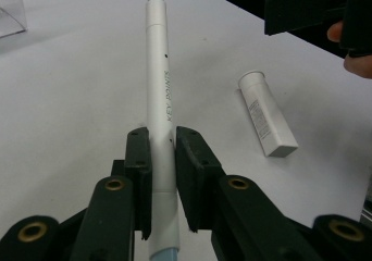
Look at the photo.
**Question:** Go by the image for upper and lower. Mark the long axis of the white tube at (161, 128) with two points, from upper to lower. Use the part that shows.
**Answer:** (154, 0) and (167, 256)

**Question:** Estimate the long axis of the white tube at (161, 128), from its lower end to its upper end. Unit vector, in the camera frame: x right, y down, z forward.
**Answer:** (-0.08, -0.94, 0.33)

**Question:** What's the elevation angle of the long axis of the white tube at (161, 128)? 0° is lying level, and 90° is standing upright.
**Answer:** 19°

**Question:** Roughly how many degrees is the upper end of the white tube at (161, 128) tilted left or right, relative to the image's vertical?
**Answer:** left by 3°

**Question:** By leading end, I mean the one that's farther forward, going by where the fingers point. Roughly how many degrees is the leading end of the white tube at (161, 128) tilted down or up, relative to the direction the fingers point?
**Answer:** up by 53°

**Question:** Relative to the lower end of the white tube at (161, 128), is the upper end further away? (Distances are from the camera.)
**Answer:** yes

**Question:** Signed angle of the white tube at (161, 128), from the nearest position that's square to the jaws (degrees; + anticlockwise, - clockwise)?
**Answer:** 2

